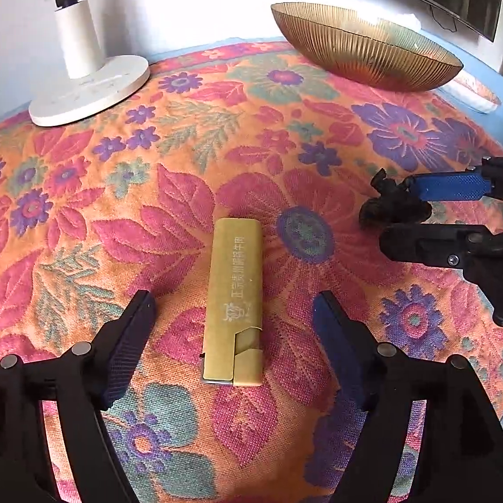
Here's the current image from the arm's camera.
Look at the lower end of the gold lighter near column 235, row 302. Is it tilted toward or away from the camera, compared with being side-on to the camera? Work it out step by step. Ends: lower column 228, row 385; upper column 241, row 218
Axis, upper to lower (right, down, forward): (-0.03, 0.85, -0.52)
Result: Toward.
